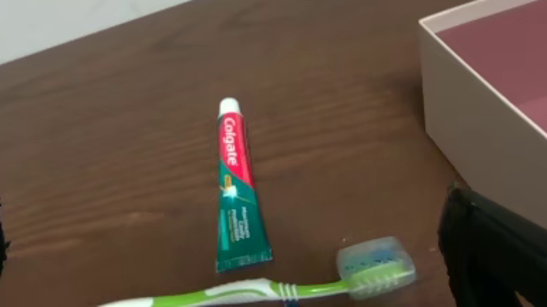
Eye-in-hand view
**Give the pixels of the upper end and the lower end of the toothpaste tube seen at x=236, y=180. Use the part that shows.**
x=227, y=98 and x=245, y=269

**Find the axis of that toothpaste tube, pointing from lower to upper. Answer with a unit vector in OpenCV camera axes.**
x=-0.14, y=-0.77, z=0.62

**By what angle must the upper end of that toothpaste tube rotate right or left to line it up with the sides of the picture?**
turn it 6° right

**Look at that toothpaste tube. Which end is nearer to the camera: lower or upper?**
lower

